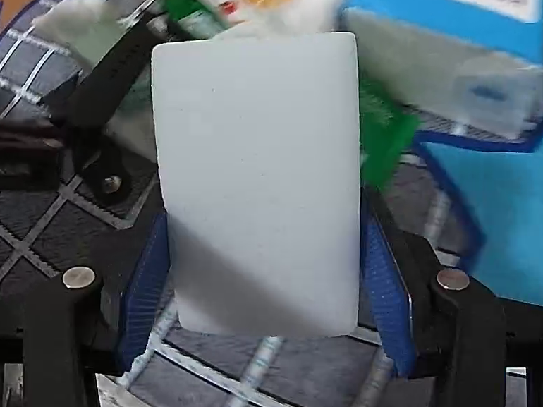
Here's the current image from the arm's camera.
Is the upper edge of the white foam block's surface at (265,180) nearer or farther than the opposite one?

nearer

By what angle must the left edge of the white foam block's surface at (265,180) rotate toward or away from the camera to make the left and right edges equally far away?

turn it toward the camera by 8 degrees

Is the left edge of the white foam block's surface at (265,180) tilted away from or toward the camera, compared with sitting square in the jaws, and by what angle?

away from the camera by 8 degrees

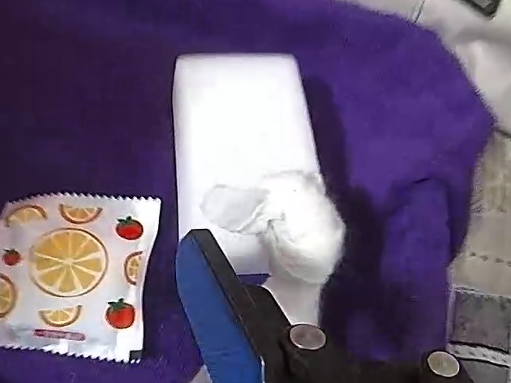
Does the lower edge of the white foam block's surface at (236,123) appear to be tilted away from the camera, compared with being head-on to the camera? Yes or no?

no

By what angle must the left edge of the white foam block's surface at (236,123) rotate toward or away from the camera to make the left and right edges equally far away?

turn it away from the camera by 7 degrees

